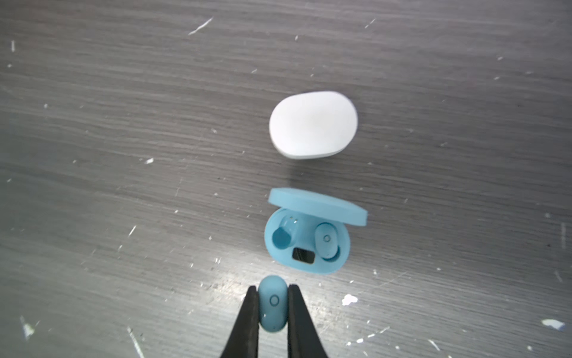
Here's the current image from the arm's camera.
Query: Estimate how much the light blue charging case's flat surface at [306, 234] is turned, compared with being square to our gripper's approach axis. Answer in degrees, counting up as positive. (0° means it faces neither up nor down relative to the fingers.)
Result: 28
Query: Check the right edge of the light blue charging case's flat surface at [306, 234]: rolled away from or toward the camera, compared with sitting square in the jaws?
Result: Toward
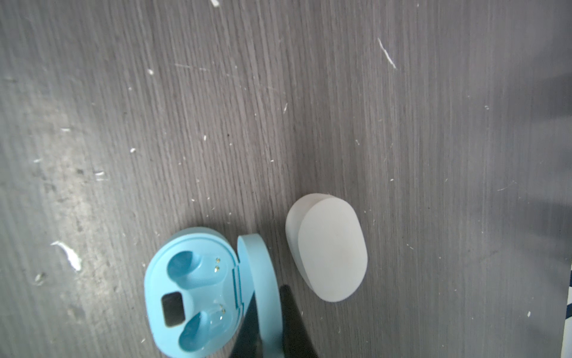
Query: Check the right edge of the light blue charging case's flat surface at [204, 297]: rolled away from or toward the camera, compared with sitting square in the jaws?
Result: Away
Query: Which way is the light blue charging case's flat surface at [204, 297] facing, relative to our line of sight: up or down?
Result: Down
